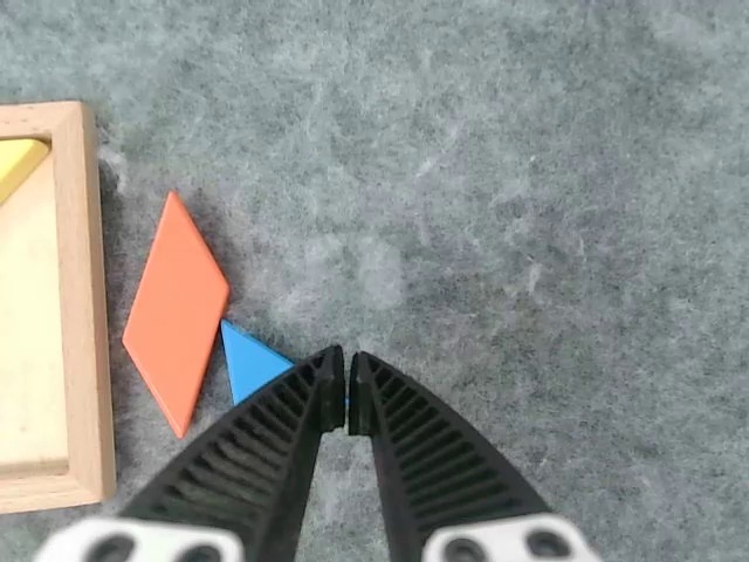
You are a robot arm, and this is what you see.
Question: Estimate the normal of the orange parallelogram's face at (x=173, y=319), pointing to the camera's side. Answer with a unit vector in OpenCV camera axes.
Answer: [0.15, -0.02, -0.99]

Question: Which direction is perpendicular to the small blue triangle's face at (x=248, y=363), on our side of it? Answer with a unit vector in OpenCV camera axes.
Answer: [0.03, -0.11, -0.99]

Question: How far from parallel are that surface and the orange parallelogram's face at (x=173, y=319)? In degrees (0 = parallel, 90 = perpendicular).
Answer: 9 deg

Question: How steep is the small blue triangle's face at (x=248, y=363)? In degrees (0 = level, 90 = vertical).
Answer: 3 deg

